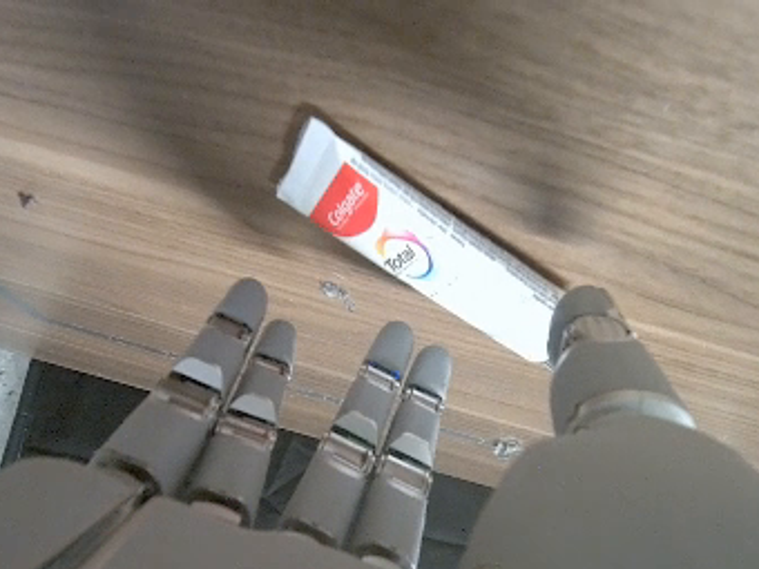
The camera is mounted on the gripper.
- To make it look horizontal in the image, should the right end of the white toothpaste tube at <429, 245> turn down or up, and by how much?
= turn it 34° up
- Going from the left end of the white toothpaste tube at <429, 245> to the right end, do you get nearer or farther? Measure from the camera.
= farther
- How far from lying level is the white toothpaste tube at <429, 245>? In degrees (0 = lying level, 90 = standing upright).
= 6°
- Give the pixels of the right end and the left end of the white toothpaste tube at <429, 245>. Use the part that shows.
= <563, 334> and <291, 153>
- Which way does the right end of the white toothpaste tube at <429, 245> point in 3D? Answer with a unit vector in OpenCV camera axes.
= x=0.85, y=0.46, z=0.26
